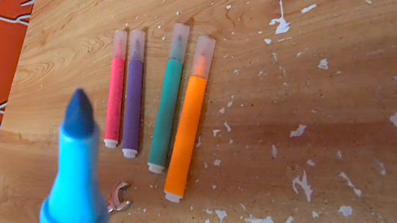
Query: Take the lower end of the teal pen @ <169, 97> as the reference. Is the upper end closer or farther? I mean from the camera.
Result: Farther
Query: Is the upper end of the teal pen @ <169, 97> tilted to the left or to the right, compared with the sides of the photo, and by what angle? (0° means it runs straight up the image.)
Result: Right by 10 degrees
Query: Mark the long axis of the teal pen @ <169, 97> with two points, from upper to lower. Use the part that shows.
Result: <182, 24> and <155, 172>
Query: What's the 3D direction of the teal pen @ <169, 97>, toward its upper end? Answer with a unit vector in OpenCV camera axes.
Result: (0.17, -0.96, 0.21)
